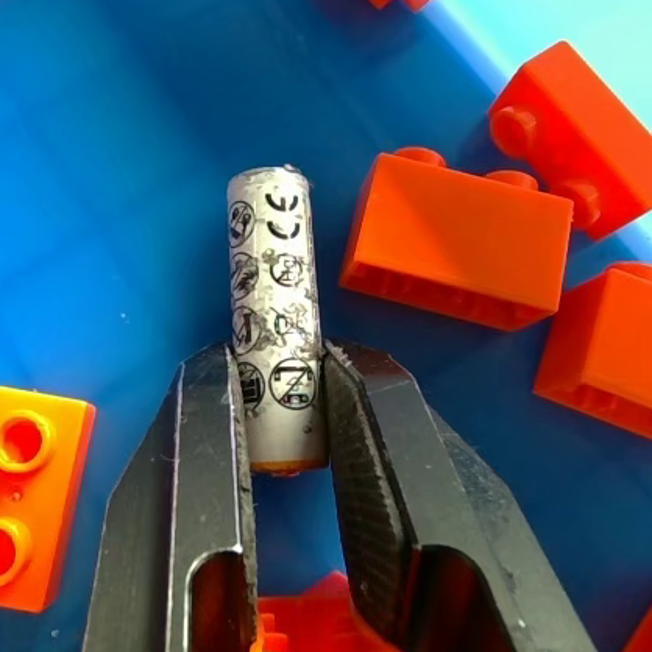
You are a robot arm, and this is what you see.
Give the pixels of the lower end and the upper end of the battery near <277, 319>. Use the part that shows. <287, 473> and <267, 167>
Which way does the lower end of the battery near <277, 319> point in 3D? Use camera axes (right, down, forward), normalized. [0.09, 0.93, -0.35]
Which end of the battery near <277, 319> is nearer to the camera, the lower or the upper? lower
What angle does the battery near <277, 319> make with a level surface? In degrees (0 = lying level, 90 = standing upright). 8 degrees
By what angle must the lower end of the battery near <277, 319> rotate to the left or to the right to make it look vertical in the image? turn it 4 degrees left
